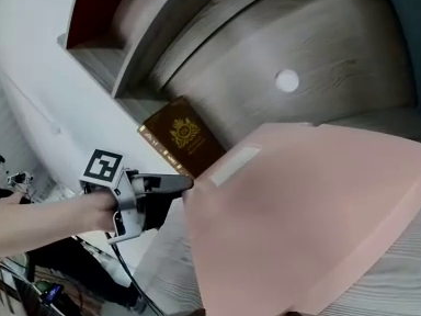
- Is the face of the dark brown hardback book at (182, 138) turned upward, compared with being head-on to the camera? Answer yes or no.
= yes
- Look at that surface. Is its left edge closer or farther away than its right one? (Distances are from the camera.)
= closer
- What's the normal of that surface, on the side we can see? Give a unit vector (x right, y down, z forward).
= (0.61, -0.27, -0.75)
